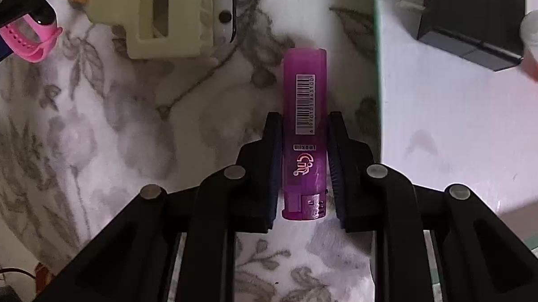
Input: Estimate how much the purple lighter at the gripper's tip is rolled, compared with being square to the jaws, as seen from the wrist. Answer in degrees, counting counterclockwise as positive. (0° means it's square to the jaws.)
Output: 2
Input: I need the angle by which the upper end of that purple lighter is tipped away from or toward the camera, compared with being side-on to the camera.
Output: Toward by 6°
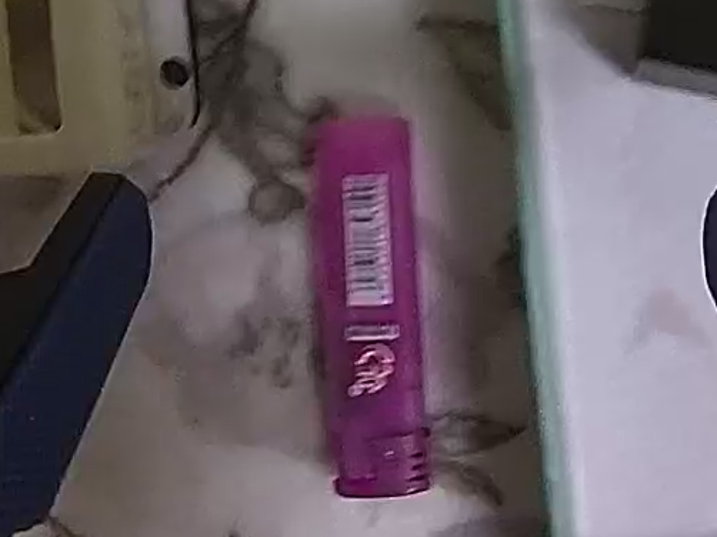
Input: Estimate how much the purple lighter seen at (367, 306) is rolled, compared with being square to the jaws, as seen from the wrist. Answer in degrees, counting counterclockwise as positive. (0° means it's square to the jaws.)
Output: 3
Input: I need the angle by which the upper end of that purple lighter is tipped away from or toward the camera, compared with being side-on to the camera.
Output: Toward by 4°
